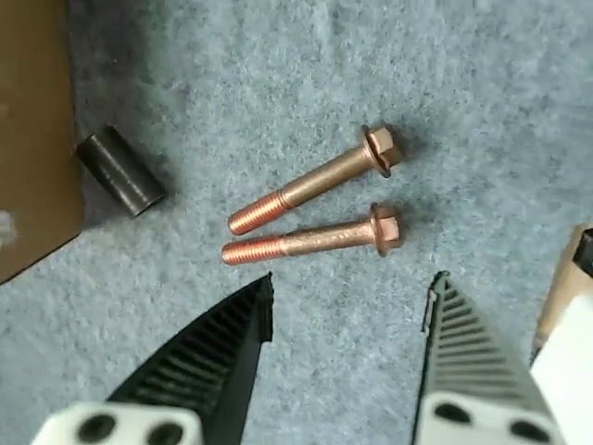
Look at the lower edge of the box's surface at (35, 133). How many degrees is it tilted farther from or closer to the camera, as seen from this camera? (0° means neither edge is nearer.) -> 6° farther.
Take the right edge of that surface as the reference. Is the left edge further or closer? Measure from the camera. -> Closer.
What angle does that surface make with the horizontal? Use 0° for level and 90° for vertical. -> 85°.
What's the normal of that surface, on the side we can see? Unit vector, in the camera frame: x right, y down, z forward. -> (0.99, 0.12, -0.05)
